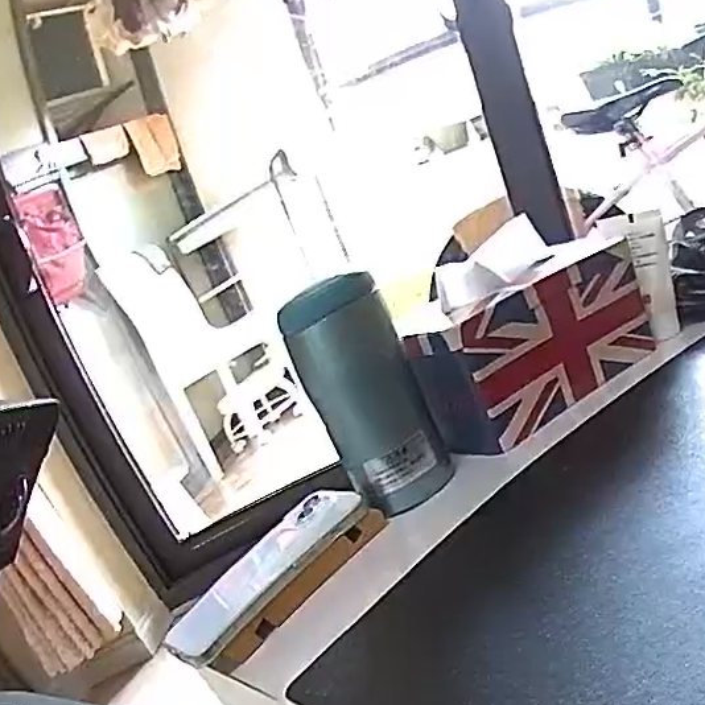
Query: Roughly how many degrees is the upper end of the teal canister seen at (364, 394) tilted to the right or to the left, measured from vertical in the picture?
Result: 23° left
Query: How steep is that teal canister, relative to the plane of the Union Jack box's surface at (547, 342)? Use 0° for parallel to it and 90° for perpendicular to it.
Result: 2°
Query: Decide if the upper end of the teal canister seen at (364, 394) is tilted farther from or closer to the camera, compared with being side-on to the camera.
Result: Closer
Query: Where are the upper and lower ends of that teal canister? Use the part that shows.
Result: (319, 281) and (413, 506)
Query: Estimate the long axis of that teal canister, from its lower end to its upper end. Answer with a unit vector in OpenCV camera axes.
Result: (-0.41, -0.90, -0.12)
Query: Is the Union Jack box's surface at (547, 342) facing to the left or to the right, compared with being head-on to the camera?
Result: Right
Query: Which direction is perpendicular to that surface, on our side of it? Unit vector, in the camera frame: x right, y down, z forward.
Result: (0.45, -0.05, -0.89)
